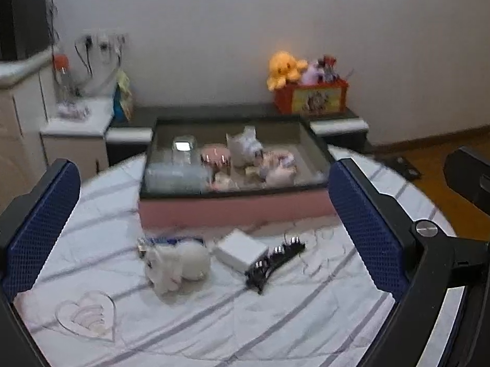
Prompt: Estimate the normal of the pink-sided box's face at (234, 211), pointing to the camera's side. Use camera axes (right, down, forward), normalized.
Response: [0.16, 0.54, -0.83]

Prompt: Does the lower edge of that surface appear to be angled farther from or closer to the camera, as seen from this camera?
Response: Farther

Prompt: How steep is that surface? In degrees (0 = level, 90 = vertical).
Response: 88 deg

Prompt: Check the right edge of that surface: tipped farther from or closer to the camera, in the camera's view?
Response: Farther

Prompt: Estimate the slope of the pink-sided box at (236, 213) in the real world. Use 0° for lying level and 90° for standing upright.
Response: 2 deg

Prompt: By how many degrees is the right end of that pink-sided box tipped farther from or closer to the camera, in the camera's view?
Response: 7 deg farther

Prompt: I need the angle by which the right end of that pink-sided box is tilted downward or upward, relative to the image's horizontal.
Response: 4 deg up

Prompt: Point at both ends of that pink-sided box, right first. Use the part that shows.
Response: (333, 201) and (138, 215)

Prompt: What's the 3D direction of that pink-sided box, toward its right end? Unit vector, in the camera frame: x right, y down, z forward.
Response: [0.99, -0.06, 0.15]

